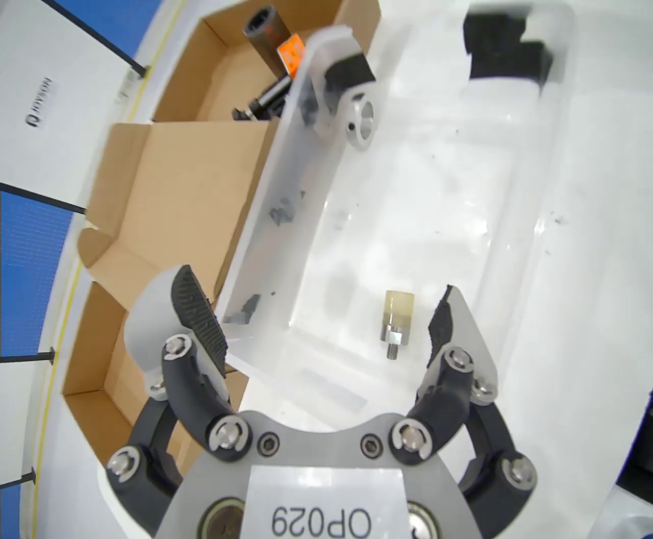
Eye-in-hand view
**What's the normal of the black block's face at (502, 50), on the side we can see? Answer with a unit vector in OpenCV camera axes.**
(-0.30, 0.94, -0.18)

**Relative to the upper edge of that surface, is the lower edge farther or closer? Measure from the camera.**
Farther.

